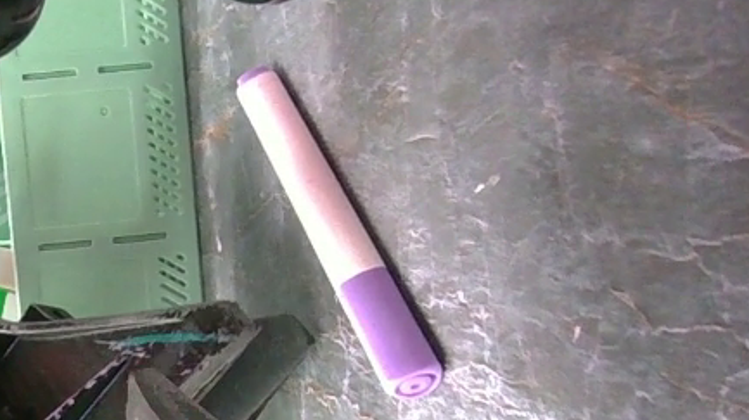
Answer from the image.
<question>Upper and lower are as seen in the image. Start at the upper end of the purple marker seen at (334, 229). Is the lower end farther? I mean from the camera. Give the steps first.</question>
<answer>Ends: lower (421, 395); upper (250, 71)
Axis, upper to lower (right, down, forward): [0.38, 0.67, -0.64]
Result: No.</answer>
